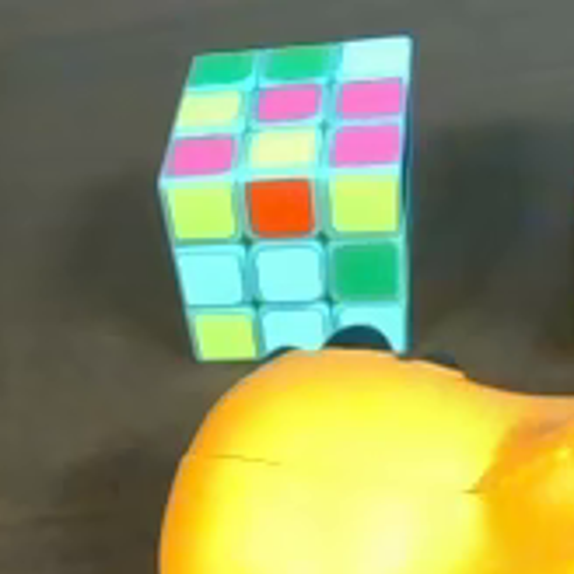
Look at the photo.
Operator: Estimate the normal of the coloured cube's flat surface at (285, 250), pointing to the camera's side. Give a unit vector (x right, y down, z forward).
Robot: x=-0.08, y=0.66, z=-0.74
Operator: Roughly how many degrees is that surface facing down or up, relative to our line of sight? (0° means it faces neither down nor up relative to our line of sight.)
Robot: 40° down
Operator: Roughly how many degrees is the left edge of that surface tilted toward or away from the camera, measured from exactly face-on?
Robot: 6° away
